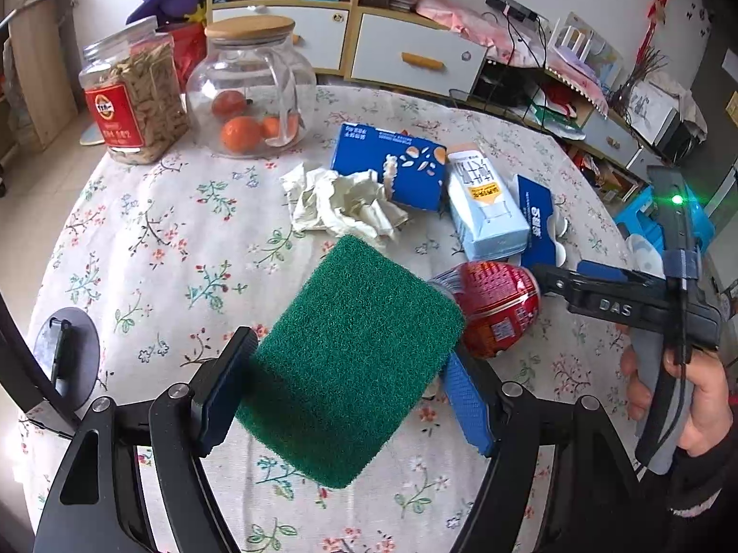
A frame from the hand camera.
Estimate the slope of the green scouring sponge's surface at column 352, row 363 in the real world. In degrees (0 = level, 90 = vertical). 18°
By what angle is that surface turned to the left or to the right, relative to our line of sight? 3° to the right
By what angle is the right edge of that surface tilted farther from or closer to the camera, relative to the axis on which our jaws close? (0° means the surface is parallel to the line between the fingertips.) 2° farther from the camera
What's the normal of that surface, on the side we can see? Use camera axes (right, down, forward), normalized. (0.11, -0.24, -0.96)
